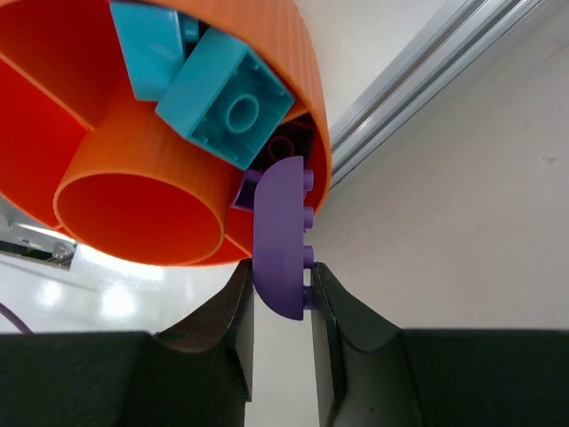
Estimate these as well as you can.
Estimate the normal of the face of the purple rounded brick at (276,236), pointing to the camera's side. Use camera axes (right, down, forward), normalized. x=-0.03, y=-0.04, z=-1.00
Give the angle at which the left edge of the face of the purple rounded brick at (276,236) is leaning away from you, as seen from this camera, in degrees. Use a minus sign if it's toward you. 3
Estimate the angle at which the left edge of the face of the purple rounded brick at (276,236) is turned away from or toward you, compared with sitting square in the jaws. 1 deg away
